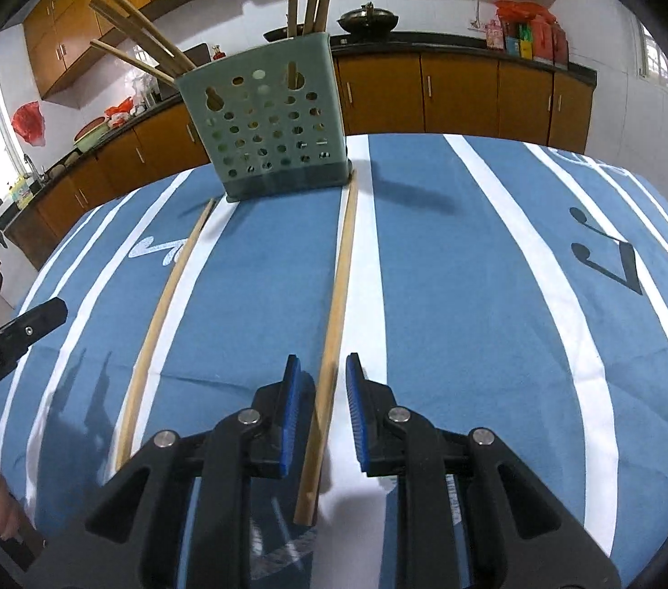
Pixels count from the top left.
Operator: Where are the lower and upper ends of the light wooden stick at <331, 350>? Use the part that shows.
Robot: <303, 525> and <355, 172>
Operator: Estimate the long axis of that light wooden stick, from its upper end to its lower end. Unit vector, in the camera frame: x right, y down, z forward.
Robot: [-0.12, 0.78, -0.62]
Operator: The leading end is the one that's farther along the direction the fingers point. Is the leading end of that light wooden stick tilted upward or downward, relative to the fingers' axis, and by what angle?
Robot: 37° up.
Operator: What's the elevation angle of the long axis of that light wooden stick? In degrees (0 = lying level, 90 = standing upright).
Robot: 0°.
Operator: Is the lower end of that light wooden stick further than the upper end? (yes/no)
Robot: No.
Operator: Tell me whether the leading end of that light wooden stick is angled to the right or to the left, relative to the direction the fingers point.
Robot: Right.
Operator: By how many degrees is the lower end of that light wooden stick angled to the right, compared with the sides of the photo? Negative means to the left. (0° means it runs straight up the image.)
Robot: -8
